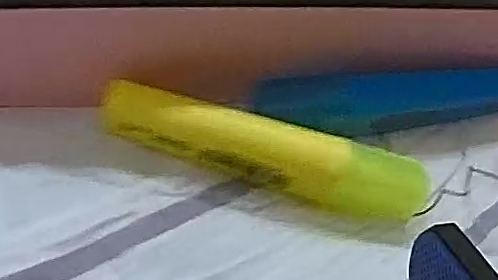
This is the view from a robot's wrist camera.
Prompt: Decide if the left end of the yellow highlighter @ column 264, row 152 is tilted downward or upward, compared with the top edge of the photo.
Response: Up

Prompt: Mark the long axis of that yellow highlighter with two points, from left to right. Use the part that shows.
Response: column 102, row 99 and column 425, row 201

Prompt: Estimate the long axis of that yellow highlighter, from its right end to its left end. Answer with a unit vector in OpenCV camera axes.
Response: (-0.95, -0.31, 0.01)

